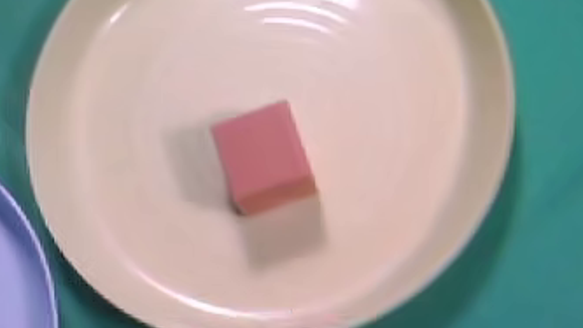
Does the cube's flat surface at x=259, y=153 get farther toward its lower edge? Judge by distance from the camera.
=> nope
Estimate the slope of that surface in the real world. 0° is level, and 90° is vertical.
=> 1°
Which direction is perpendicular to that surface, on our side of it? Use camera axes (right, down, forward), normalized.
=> (-0.12, -0.24, -0.96)
